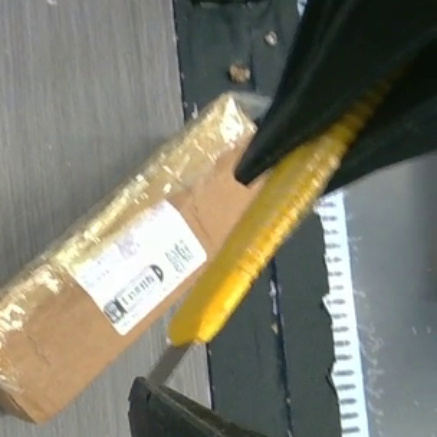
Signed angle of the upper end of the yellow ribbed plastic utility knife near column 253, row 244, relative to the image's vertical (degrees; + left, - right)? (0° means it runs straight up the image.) -38
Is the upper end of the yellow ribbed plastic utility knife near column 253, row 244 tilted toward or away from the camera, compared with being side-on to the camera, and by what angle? 8 degrees away
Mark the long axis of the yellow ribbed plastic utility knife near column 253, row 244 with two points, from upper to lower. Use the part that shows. column 382, row 77 and column 149, row 380
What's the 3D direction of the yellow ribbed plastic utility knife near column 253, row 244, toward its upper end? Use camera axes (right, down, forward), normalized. [0.56, -0.82, 0.13]
